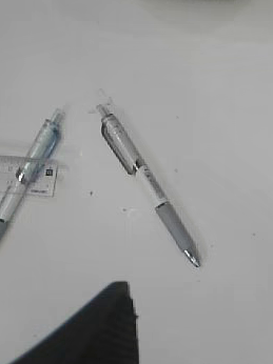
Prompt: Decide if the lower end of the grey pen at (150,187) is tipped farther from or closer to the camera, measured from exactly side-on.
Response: Closer to the camera.

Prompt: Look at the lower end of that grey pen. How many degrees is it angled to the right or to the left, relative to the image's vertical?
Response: To the right by 33°.

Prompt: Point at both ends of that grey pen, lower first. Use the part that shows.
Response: (201,265) and (96,106)

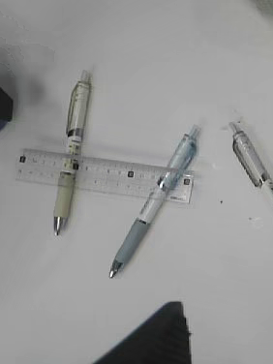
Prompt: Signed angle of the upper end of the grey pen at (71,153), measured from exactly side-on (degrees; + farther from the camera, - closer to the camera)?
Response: 10

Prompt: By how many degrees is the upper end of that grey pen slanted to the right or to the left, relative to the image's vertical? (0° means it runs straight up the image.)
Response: To the right by 9°.

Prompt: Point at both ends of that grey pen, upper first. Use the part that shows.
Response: (84,70) and (59,235)

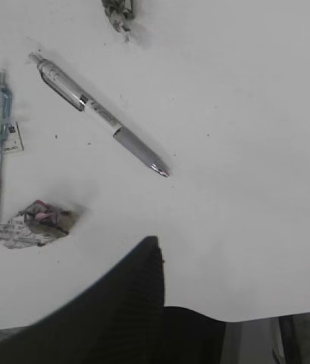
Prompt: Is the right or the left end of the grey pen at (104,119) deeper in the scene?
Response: The left end.

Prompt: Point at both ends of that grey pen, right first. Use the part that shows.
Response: (169,174) and (28,55)

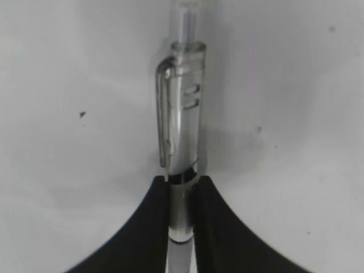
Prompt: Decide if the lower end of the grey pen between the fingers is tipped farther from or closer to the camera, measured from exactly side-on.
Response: Farther from the camera.

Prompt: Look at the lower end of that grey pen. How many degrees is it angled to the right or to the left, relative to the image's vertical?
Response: To the left by 1°.

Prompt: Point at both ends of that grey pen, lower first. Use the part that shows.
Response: (178,242) and (183,1)

